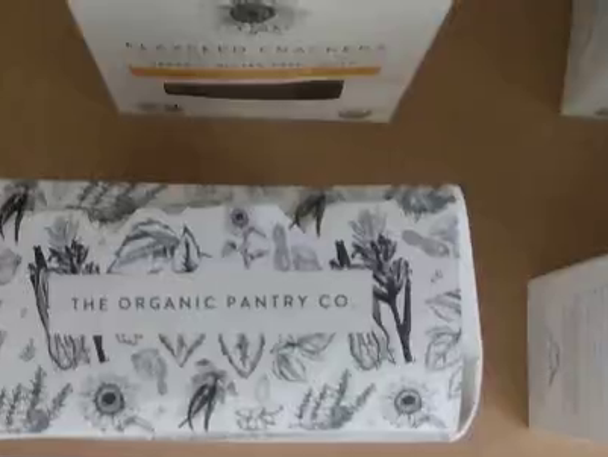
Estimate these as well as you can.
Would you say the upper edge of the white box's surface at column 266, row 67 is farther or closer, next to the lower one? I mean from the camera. closer
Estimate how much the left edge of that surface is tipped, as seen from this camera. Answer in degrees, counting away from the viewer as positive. -2
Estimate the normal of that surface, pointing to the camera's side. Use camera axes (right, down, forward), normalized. x=0.01, y=0.98, z=-0.17
